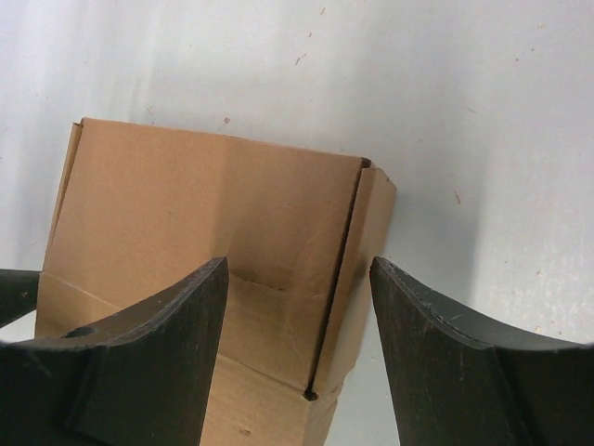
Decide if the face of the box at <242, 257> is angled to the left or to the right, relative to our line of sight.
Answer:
left
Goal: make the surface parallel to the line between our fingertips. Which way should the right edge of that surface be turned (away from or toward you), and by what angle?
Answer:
turn it away from me by 24°
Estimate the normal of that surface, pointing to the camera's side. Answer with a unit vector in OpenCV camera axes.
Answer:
[-0.42, -0.10, -0.90]
